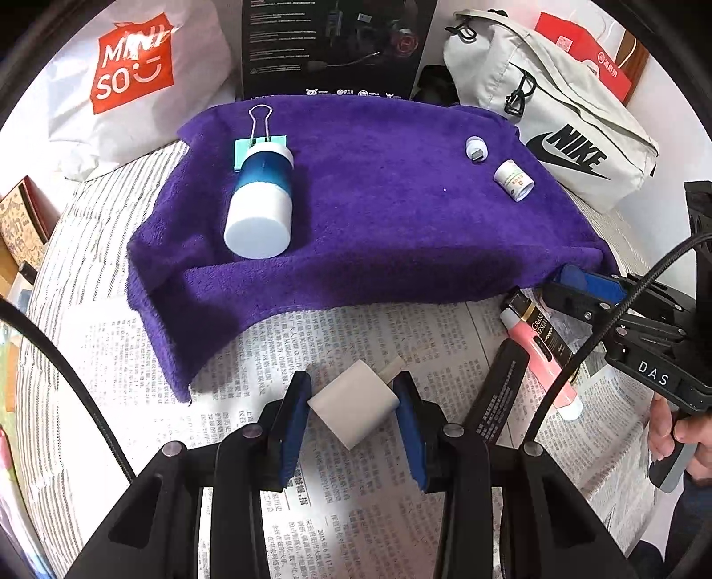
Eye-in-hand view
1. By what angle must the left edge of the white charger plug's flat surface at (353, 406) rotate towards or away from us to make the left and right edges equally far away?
turn it 3° away from us
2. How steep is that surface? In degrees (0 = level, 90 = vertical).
5°
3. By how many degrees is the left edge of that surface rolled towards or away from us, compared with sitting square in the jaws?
2° towards
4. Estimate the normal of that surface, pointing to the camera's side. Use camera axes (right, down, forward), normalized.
x=0.05, y=-0.52, z=-0.86
